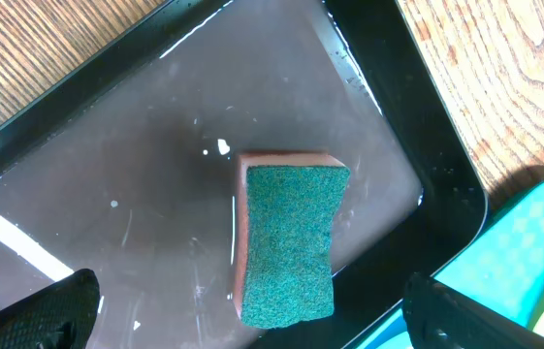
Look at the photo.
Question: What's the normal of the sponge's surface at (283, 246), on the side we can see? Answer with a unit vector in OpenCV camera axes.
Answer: (0.24, 0.21, -0.95)

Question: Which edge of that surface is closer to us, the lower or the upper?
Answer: upper

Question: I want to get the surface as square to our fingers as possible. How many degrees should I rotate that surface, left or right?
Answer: turn it 10° left

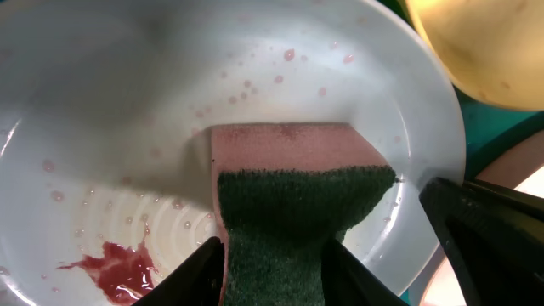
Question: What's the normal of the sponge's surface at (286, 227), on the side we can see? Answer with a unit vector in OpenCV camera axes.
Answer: (0.18, 0.46, -0.87)

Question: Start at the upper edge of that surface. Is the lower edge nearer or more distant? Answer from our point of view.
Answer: more distant

